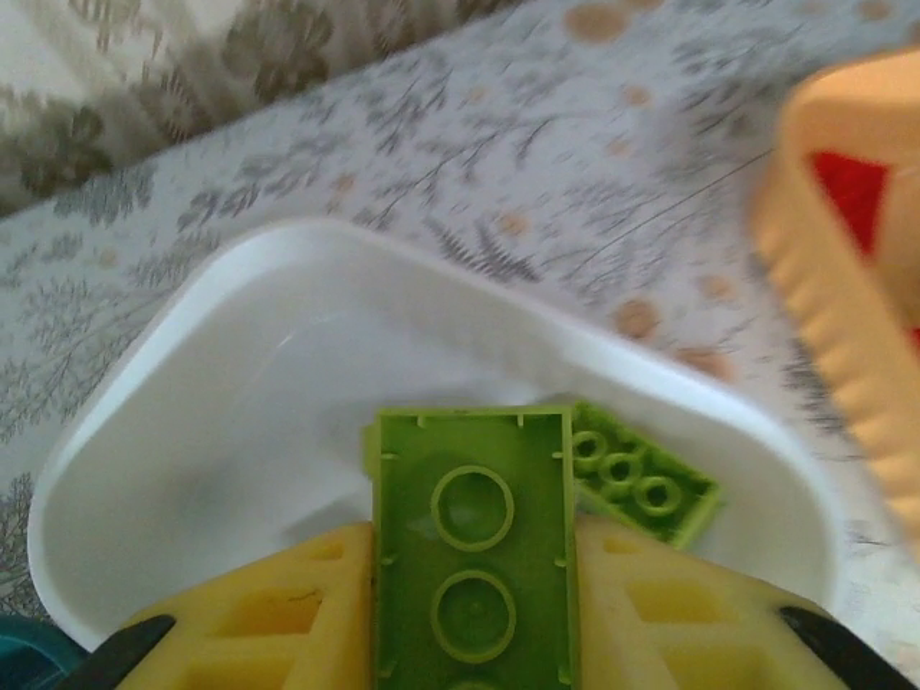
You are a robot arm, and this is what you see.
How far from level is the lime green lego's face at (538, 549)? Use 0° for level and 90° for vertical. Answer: 8 degrees
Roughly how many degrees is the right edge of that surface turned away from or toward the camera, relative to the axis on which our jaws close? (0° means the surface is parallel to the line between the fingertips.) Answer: 4 degrees toward the camera
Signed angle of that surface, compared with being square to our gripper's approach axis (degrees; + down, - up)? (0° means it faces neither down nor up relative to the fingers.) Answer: -43
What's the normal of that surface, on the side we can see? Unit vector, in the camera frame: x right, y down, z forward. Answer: [-0.10, -0.29, -0.95]
